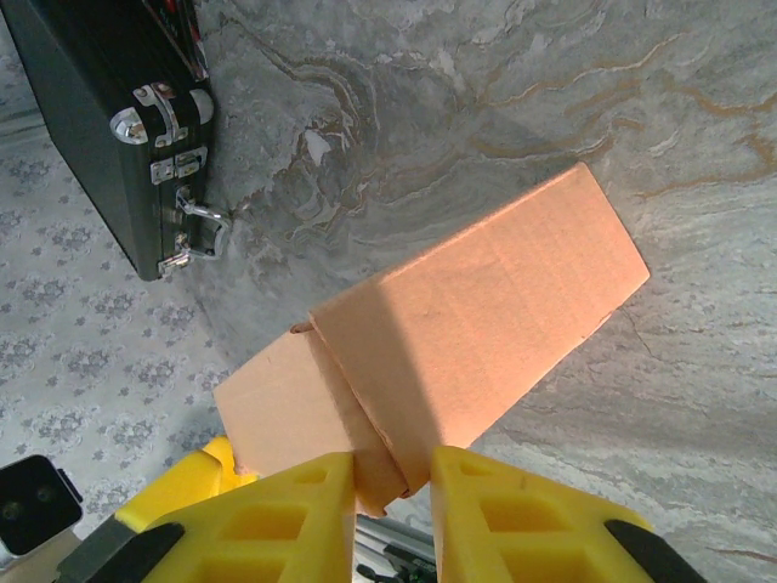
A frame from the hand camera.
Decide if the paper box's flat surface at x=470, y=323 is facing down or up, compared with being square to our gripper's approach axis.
up
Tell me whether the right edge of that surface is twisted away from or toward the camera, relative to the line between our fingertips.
away
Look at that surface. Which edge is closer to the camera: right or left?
left
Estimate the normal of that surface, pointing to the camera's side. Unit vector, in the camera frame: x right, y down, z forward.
x=0.44, y=-0.19, z=-0.88
